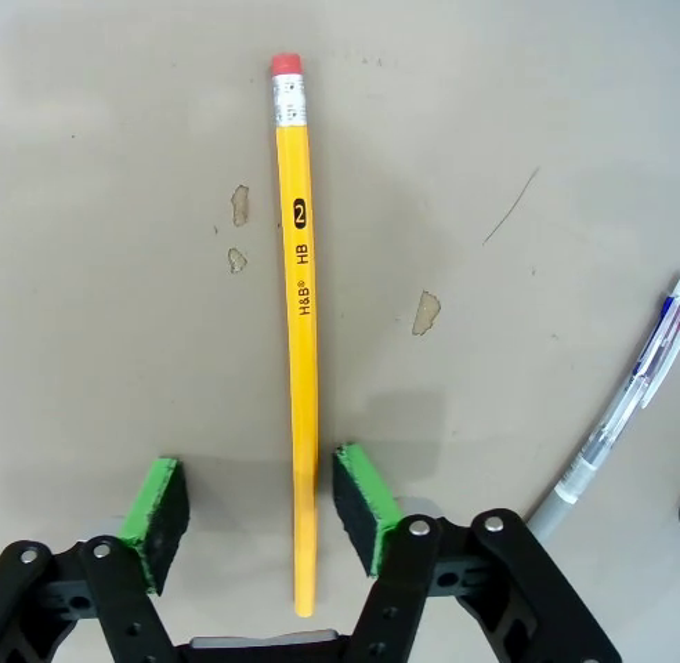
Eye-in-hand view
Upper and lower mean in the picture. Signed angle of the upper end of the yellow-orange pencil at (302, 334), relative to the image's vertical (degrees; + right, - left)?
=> -2
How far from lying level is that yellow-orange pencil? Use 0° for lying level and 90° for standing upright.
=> 0 degrees
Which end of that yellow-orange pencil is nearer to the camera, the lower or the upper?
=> Upper
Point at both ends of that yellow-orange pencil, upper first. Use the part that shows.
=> (286, 54) and (303, 615)
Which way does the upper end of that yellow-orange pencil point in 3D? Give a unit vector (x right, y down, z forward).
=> (0.00, -0.93, -0.37)
